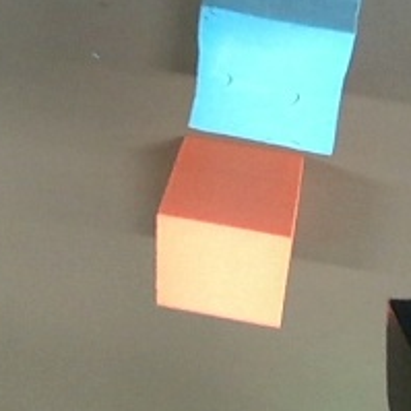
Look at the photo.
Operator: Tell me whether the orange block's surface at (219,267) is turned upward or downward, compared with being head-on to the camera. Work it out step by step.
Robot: Normal (right, down, forward): [-0.20, 0.63, -0.75]
Result: down
